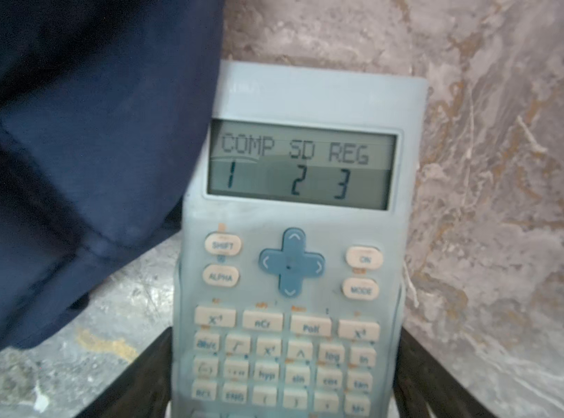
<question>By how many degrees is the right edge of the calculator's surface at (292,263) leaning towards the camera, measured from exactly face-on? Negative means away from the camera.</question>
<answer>-2</answer>
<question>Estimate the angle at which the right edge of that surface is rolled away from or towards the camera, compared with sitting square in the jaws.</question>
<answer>towards the camera by 1 deg</answer>
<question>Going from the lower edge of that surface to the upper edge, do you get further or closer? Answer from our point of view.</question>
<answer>closer</answer>
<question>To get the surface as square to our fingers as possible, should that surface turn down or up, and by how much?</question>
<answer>turn it down by 23 deg</answer>
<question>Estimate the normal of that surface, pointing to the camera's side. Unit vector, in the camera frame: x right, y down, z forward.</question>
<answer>x=0.00, y=0.08, z=-1.00</answer>
